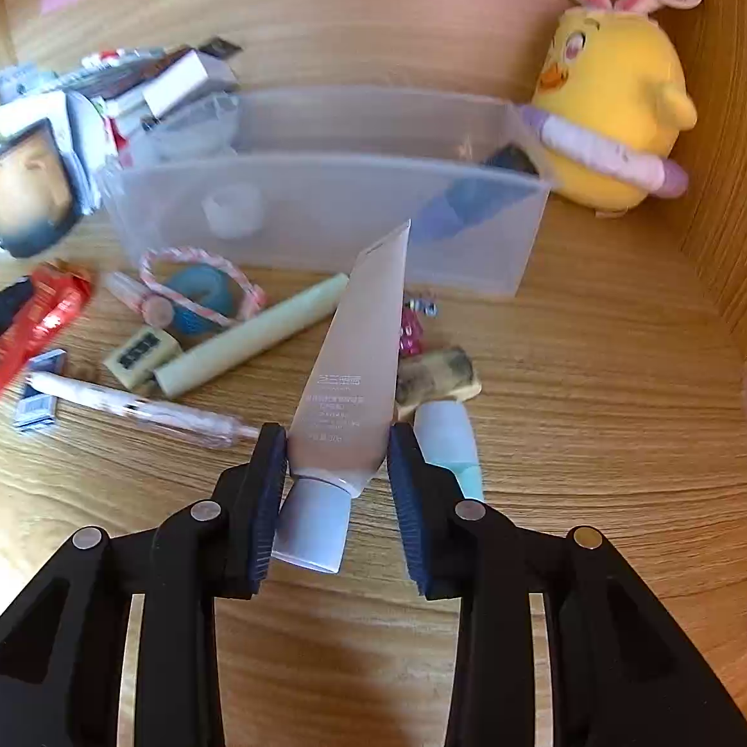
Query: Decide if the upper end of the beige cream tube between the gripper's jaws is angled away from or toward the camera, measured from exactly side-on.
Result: Away
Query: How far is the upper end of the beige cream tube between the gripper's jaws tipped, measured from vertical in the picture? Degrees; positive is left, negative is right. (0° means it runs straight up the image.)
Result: -15
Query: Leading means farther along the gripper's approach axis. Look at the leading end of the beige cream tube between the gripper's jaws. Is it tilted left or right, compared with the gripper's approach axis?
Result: Right
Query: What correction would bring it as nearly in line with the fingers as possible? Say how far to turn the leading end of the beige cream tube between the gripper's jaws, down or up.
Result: Turn it 36° down
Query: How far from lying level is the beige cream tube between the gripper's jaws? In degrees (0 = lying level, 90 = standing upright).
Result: 2°
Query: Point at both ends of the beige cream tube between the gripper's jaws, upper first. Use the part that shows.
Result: (395, 219) and (302, 566)
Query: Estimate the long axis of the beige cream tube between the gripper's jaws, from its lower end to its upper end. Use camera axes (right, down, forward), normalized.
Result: (0.19, -0.80, 0.57)
